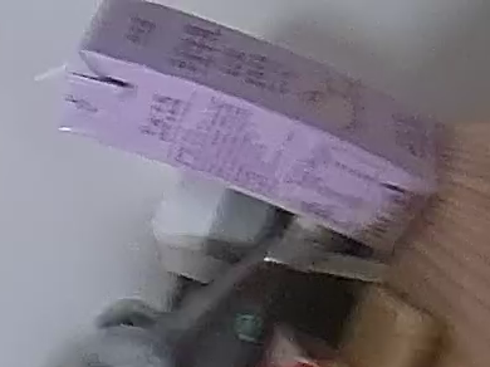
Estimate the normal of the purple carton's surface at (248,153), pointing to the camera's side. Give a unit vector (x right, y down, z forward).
x=-0.11, y=0.56, z=-0.82

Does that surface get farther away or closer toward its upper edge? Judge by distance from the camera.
Closer

